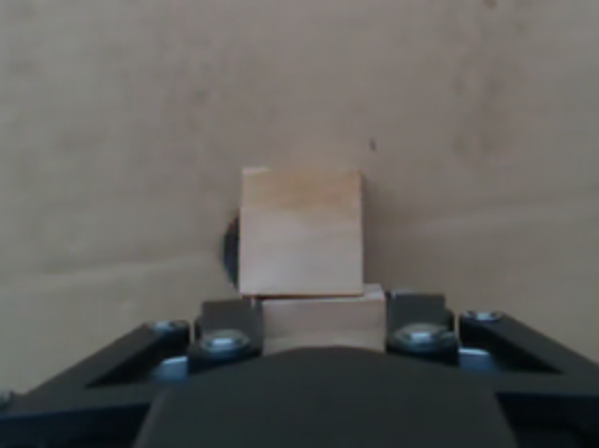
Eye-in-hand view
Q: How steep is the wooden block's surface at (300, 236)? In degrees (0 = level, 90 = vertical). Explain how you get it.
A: Normal (right, down, forward): x=-0.07, y=-0.06, z=-1.00
Up: x=-0.05, y=0.04, z=-1.00
Result: 6 deg.
